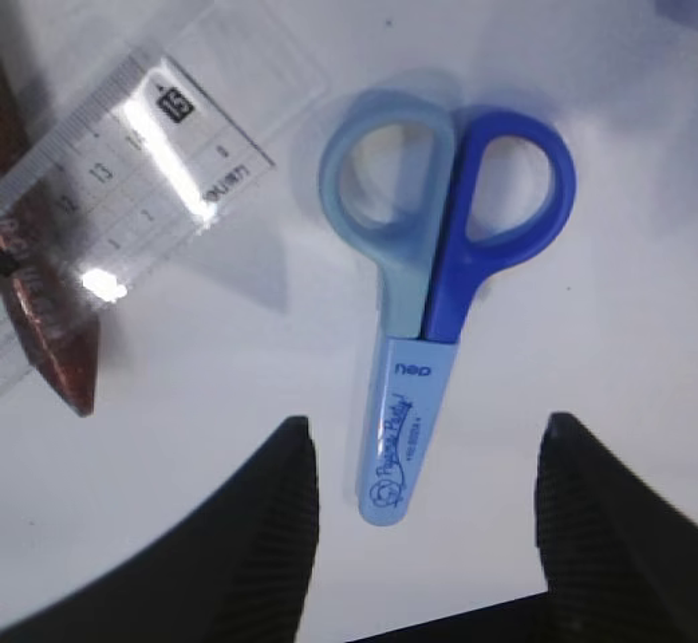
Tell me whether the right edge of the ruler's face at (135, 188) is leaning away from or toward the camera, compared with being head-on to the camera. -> toward
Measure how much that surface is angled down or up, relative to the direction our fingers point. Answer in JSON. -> {"direction": "down", "degrees": 8}
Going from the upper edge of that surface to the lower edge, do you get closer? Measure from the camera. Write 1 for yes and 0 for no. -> 0
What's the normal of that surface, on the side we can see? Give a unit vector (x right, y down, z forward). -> (-0.11, 0.57, -0.81)
